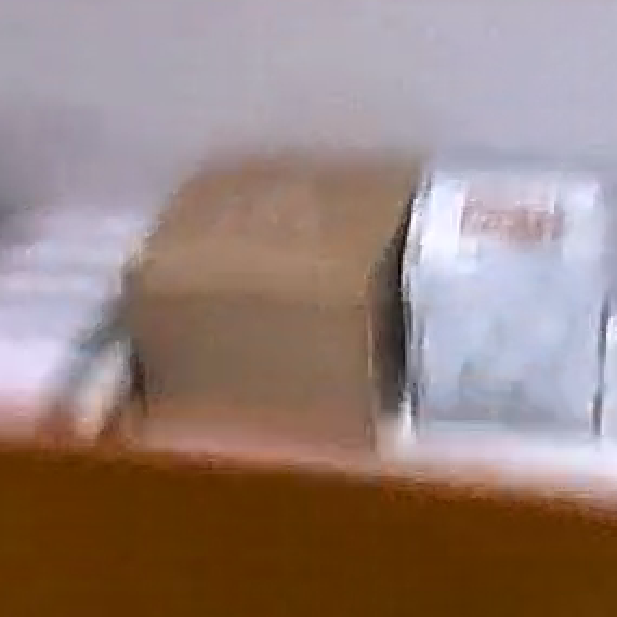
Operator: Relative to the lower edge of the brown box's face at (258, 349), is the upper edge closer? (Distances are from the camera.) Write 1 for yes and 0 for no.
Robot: 1
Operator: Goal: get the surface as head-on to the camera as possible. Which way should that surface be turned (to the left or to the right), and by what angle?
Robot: turn it 21° right
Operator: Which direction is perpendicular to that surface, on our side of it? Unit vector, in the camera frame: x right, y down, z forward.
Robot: [-0.30, 0.42, -0.86]
